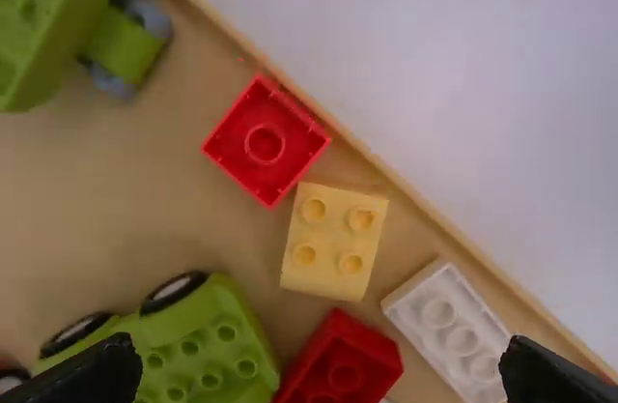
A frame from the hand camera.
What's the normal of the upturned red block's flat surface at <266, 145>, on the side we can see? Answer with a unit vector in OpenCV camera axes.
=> x=-0.06, y=0.21, z=-0.98
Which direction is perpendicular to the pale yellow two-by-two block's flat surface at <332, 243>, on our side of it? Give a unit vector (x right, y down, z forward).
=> x=-0.04, y=0.24, z=-0.97
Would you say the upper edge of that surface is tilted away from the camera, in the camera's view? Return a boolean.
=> False
